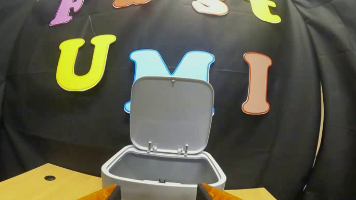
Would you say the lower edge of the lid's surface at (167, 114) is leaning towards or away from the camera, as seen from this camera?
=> Away from the camera.
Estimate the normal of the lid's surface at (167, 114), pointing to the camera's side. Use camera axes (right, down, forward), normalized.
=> x=0.04, y=0.11, z=-0.99
